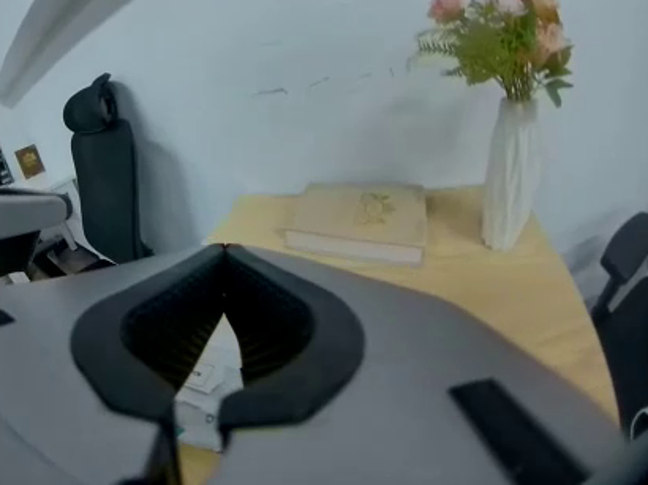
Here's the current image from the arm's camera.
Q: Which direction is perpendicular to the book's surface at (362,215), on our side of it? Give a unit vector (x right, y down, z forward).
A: (-0.10, -0.69, -0.72)
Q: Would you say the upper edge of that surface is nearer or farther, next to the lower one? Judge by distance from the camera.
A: farther
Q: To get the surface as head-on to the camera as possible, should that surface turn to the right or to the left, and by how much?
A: turn it 4° right
